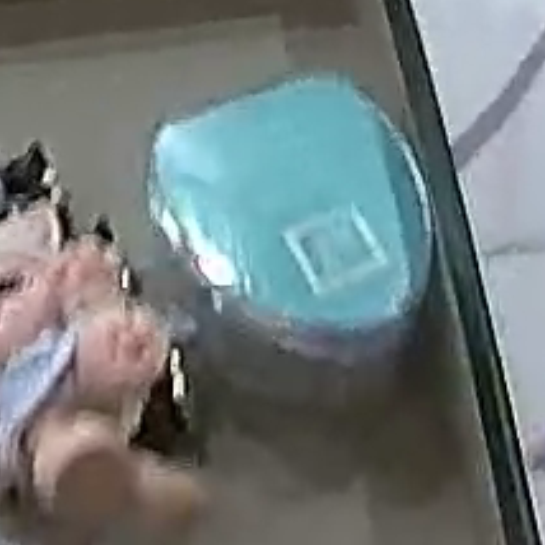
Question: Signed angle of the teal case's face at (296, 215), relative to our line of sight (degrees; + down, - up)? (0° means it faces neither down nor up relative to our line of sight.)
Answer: -39

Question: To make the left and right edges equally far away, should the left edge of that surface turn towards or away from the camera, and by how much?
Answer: 0 deg

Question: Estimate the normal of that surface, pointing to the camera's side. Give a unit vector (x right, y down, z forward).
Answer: [-0.01, -0.59, -0.80]

